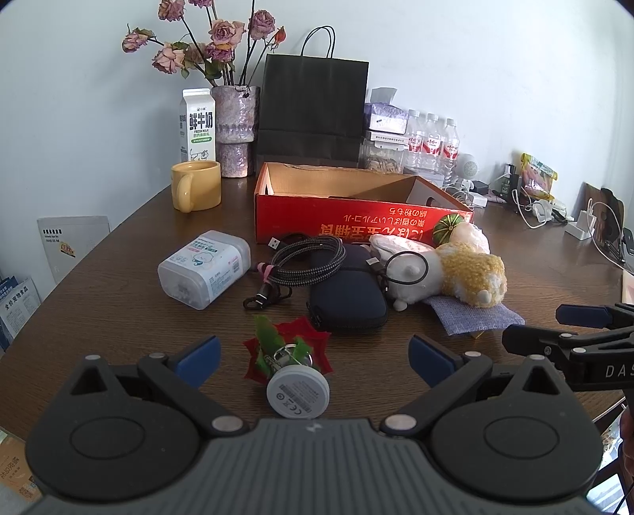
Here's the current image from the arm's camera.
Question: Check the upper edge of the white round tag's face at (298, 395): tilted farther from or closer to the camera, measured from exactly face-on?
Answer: Closer

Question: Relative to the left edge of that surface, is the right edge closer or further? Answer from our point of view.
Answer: Closer

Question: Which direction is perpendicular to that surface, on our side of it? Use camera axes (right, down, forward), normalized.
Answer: (-0.07, 0.15, -0.99)

